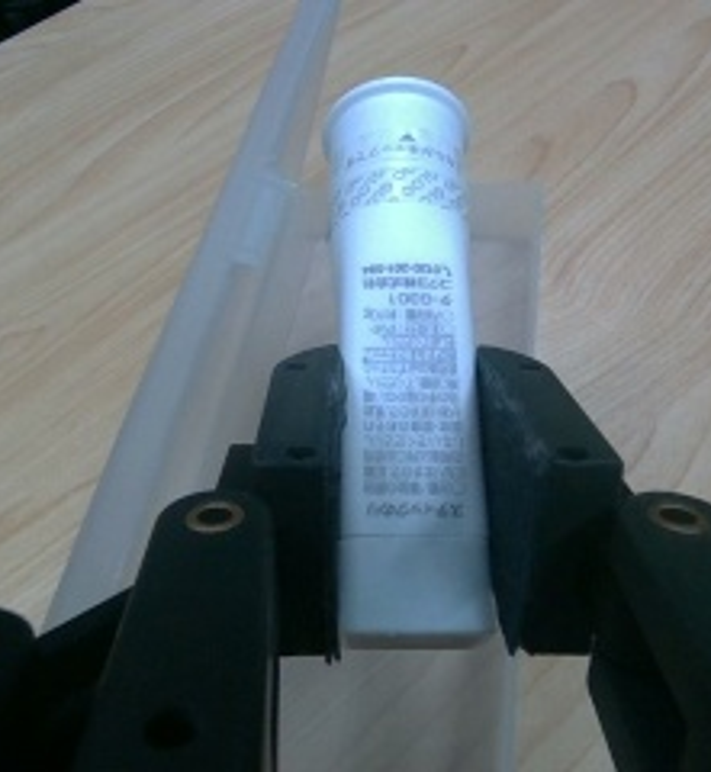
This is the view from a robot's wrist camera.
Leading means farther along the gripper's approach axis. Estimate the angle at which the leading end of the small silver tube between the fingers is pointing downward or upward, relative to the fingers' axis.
Upward by 52 degrees
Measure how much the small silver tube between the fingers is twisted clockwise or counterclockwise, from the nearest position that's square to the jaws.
Counterclockwise by 1 degree
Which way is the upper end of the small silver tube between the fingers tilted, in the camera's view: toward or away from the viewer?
Away from the viewer
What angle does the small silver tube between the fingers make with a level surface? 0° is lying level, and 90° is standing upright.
14 degrees
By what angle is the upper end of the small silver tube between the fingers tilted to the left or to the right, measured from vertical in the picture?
To the left by 3 degrees
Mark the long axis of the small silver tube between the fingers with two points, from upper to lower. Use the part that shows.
(390, 78) and (423, 645)
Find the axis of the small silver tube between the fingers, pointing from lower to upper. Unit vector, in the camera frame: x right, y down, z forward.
[-0.03, -0.94, 0.34]
